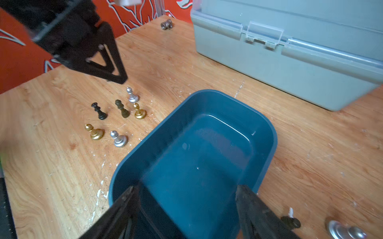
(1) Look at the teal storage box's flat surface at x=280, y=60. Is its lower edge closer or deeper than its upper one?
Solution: Deeper
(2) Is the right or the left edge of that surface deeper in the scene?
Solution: Left
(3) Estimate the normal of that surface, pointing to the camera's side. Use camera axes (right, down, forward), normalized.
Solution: [-0.63, 0.73, -0.26]
